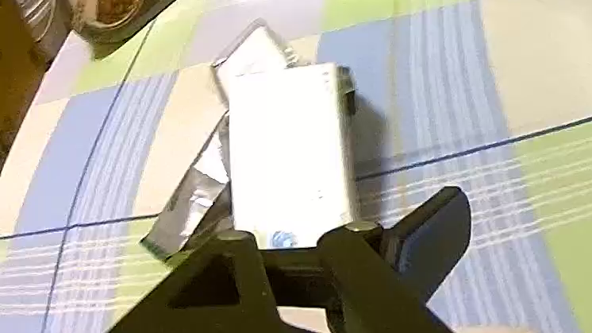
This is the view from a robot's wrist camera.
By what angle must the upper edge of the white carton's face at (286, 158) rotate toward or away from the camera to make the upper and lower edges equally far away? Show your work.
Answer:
Normal (right, down, forward): (-0.23, -0.32, -0.92)
Result: turn it toward the camera by 20 degrees
